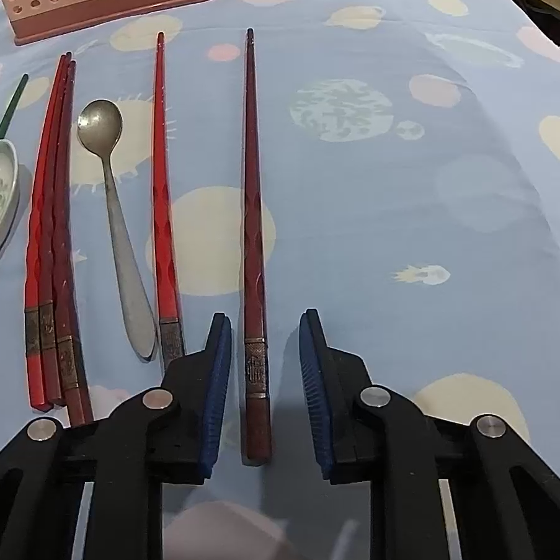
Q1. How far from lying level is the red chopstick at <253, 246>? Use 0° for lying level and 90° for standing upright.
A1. 2 deg

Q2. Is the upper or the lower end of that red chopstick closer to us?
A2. the lower end

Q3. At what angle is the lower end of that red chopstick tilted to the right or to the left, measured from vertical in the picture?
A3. 1 deg to the right

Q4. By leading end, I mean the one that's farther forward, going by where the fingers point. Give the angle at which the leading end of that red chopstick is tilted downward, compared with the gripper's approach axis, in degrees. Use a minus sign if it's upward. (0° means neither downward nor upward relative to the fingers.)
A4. -42

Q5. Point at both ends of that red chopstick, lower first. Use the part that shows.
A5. <259, 464> and <250, 28>

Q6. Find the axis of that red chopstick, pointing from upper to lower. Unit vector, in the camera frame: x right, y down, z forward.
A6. x=0.05, y=0.90, z=-0.44

